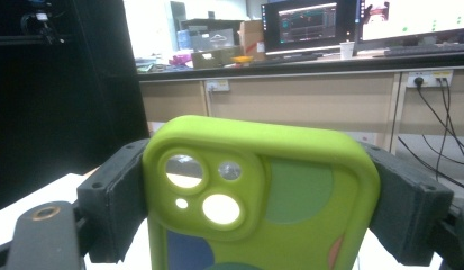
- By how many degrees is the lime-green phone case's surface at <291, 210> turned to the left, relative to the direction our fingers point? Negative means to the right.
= 5
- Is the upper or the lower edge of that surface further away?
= The lower edge.
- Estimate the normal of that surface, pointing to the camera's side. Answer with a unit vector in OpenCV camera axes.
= x=-0.07, y=0.28, z=-0.96
